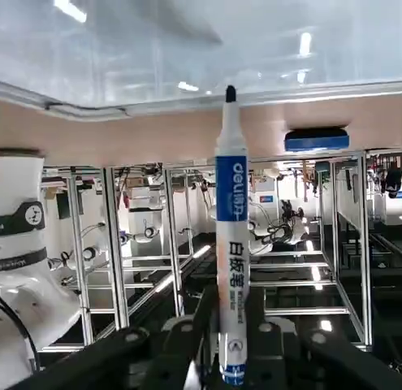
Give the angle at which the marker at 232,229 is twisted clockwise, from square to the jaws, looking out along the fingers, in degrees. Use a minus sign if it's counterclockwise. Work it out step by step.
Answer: Ends: upper 231,85; lower 233,385
Axis, lower to upper (right, down, forward): (-0.02, -1.00, -0.10)
Fingers: (0.18, -0.11, 0.98)
Result: 0
